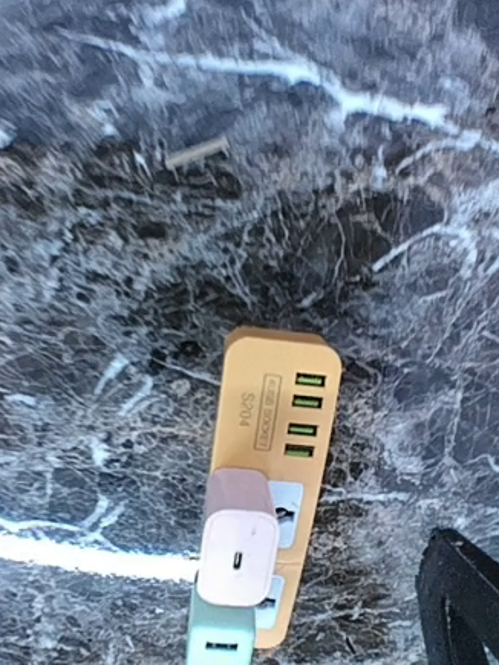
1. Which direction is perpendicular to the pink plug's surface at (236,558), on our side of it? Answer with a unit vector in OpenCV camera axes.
[0.06, 0.11, -0.99]
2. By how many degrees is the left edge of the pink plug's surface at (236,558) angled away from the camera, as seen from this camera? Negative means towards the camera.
-2
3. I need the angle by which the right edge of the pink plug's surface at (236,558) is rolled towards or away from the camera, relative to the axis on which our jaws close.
2 deg towards.
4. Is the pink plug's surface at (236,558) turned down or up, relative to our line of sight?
Down.
